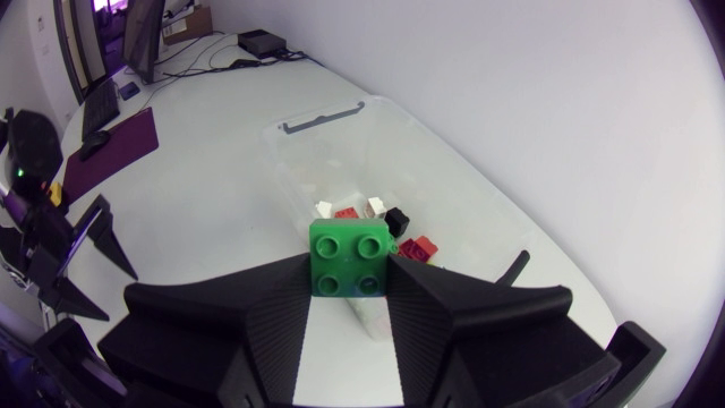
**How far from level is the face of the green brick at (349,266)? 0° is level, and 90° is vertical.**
43 deg

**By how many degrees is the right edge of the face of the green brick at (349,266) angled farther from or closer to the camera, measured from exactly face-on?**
1 deg farther

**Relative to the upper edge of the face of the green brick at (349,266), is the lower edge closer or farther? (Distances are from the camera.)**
farther

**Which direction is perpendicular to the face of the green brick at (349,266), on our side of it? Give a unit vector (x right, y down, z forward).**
[0.06, 0.11, -0.99]

